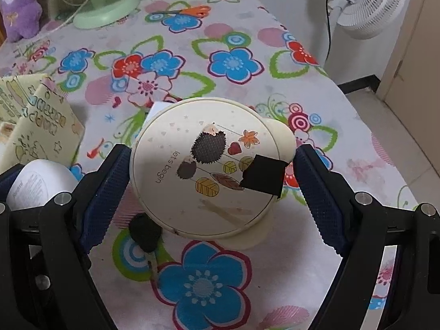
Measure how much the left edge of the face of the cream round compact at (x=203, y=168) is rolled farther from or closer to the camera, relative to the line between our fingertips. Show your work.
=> Normal (right, down, forward): (0.00, -0.33, -0.95)
Line between the fingertips: (1.00, 0.00, 0.03)
Result: 1 deg farther
